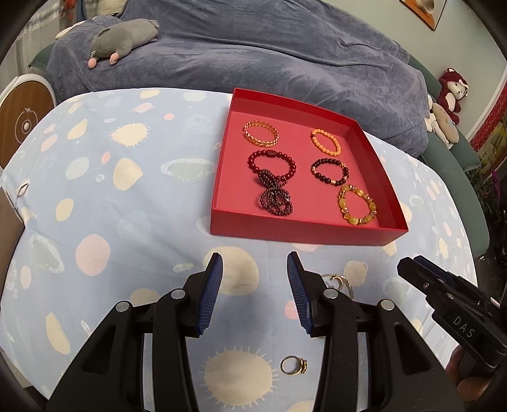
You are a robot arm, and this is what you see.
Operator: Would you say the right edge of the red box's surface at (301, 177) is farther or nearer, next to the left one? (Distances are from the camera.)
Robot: farther
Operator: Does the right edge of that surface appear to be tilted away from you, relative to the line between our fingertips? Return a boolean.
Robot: true
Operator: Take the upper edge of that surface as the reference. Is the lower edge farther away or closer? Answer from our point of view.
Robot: closer
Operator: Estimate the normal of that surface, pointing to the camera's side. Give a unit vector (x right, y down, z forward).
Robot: (0.20, -0.52, -0.83)
